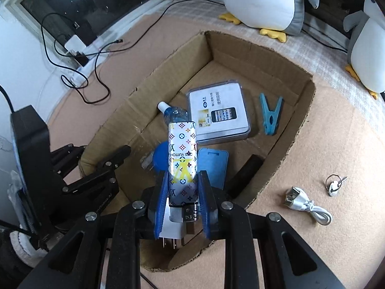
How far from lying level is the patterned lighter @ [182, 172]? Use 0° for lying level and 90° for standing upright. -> 6°
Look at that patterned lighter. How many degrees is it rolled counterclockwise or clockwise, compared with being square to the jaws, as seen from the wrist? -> 1° counterclockwise
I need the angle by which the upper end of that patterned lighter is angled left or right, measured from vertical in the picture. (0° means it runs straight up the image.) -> 0°
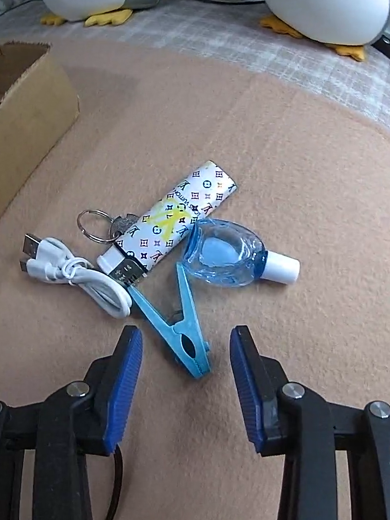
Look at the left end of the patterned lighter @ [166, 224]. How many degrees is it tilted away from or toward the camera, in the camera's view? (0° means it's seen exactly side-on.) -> 8° toward
